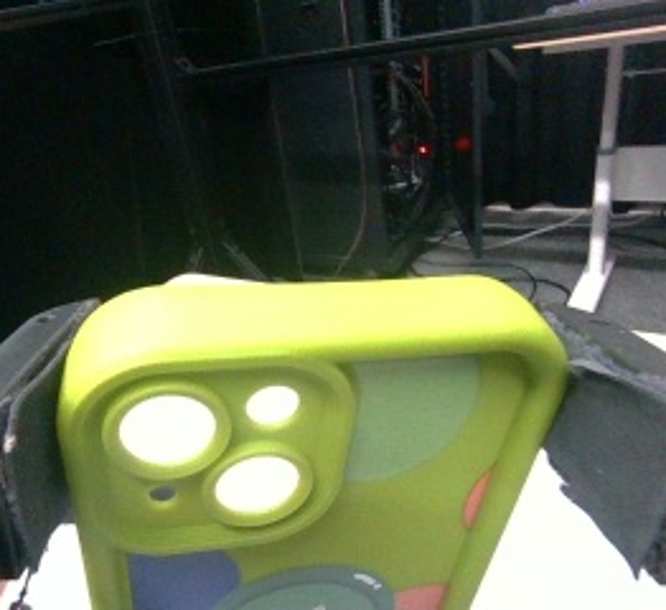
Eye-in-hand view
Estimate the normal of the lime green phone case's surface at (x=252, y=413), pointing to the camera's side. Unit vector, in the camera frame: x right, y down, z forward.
(0.28, 0.46, -0.84)

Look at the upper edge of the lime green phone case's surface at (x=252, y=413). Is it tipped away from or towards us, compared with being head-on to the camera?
Towards.

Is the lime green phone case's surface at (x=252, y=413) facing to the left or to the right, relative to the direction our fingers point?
Right.

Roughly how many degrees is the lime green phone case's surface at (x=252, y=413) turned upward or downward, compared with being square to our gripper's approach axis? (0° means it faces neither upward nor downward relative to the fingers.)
Down by 10 degrees.

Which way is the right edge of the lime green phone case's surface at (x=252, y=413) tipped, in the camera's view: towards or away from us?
Away.

